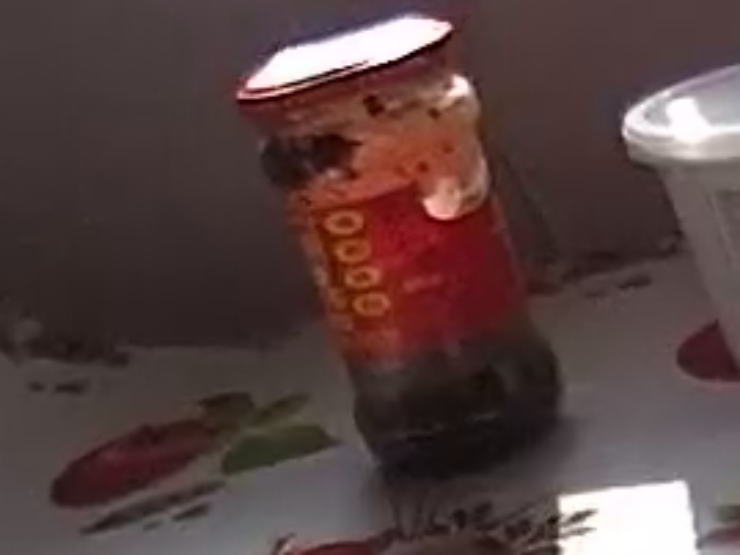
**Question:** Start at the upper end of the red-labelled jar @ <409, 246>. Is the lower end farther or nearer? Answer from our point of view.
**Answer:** farther

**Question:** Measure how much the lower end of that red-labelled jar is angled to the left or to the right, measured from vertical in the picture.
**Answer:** 18 degrees right

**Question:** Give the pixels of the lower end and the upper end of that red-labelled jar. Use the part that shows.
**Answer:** <479, 463> and <340, 31>

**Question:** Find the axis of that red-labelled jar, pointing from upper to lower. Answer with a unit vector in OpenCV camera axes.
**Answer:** (0.30, 0.91, 0.28)

